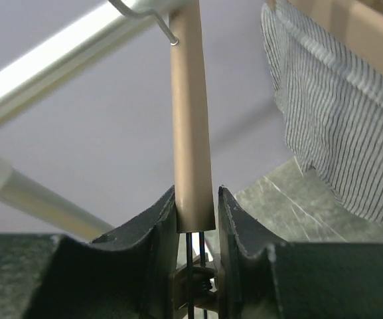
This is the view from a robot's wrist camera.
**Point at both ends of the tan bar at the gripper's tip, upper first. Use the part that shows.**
185,0 and 196,231

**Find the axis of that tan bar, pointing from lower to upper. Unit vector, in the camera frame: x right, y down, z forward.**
(-0.05, -0.97, 0.22)

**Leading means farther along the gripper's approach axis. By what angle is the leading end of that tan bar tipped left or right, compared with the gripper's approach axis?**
5° left.

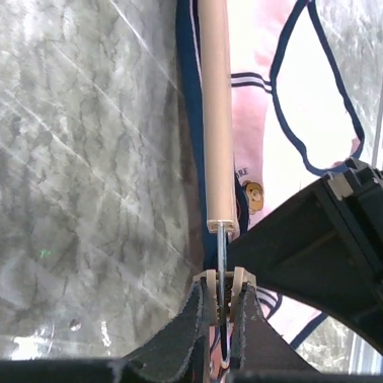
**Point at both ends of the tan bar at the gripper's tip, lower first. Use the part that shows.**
220,232 and 214,0

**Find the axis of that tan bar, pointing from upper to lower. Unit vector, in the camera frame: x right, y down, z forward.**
(0.02, 1.00, -0.09)

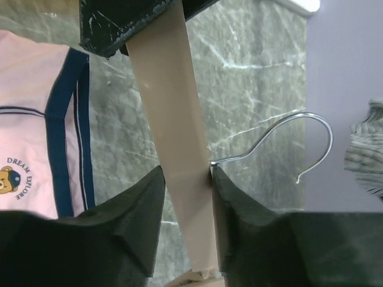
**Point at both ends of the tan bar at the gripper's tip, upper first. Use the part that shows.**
151,5 and 207,271

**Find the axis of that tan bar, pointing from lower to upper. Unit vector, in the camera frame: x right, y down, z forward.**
(-0.17, -0.89, -0.42)

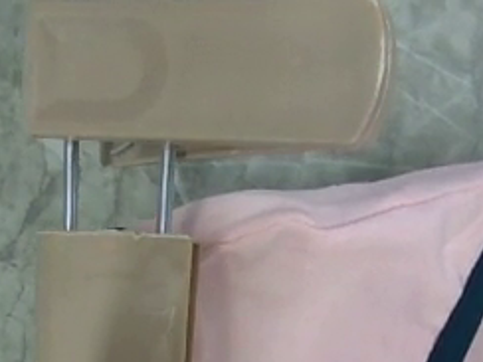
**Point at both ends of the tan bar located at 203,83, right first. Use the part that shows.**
386,90 and 24,78

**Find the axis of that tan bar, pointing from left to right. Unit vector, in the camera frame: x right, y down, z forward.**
(1.00, 0.07, -0.05)

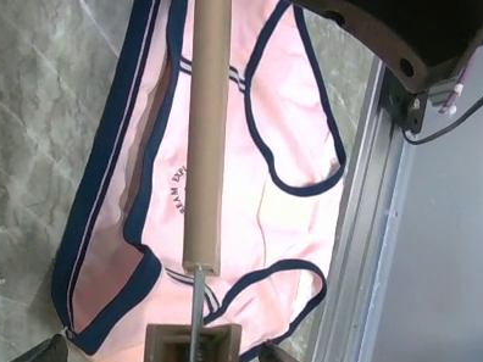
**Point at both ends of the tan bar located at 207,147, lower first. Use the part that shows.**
200,274 and 215,0

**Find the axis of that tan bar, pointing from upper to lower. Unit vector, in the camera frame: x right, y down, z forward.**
(-0.04, 0.96, -0.27)

